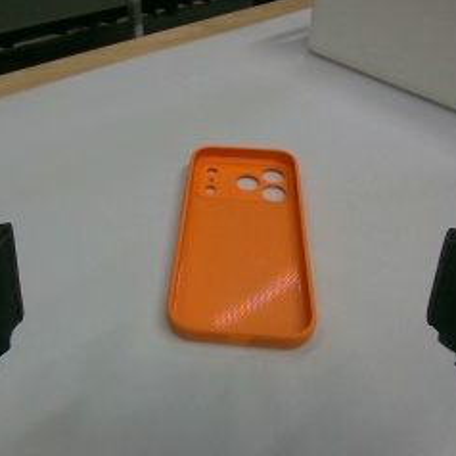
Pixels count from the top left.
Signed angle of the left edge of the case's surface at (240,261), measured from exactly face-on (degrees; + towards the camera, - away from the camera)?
7
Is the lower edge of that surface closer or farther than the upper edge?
Closer
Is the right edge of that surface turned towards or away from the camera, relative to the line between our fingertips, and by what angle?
0°
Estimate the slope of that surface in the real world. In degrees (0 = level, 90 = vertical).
1°
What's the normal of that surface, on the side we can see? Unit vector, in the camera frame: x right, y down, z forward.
x=0.07, y=-0.70, z=-0.72
